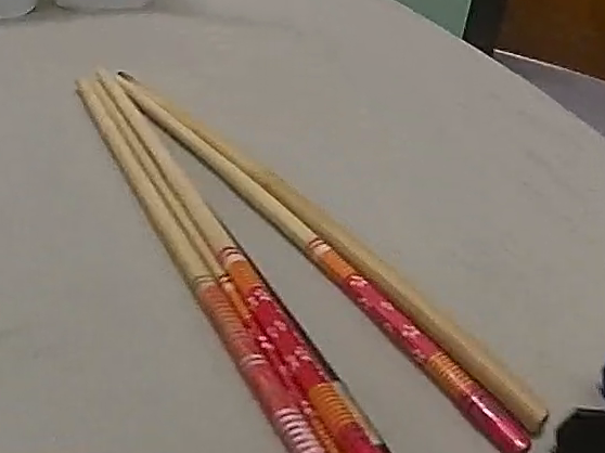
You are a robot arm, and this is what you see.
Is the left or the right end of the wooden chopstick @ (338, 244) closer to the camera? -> right
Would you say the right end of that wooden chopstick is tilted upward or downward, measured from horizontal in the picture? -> down
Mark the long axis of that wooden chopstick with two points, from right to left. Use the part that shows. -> (547, 421) and (115, 83)
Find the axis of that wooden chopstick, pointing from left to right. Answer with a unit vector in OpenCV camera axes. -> [0.64, 0.50, -0.59]
